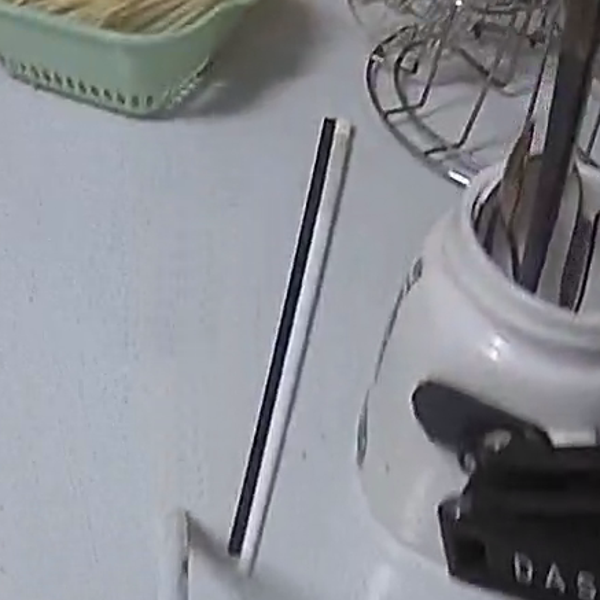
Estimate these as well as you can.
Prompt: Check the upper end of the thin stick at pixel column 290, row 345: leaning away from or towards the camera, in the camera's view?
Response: away

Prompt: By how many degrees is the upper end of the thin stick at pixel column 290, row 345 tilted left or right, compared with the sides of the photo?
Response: 13 degrees right

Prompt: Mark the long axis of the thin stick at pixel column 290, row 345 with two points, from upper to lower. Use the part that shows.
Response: column 340, row 120 and column 237, row 570

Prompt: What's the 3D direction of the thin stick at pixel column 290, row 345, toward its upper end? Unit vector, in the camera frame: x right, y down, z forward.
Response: (0.16, -0.72, 0.68)

